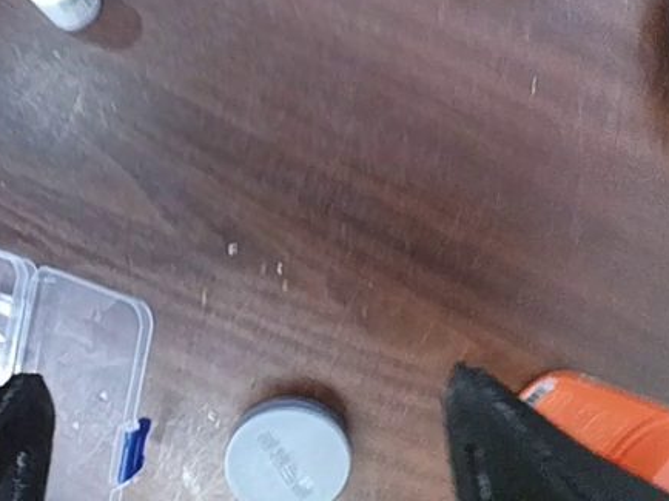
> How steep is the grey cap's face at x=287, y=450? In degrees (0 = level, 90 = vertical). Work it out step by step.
Normal (right, down, forward): [0.05, -0.03, -1.00]
Up: [0.08, -0.02, -1.00]
Result: 2°
